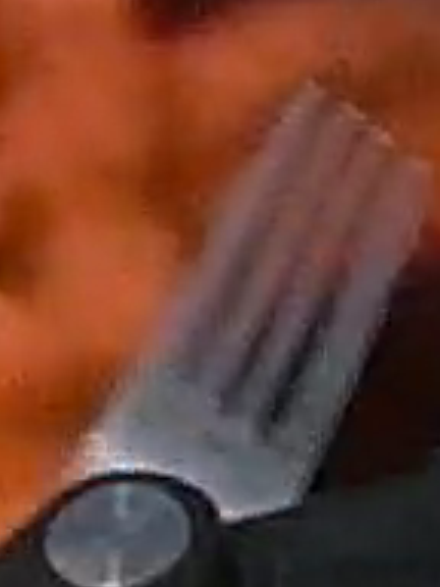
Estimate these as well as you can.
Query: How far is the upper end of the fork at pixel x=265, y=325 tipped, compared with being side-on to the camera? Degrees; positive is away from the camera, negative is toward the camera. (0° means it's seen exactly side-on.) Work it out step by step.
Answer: Ends: upper x=367, y=117; lower x=168, y=534
Axis, lower to upper (right, down, forward): x=0.46, y=-0.89, z=0.01
Result: 0
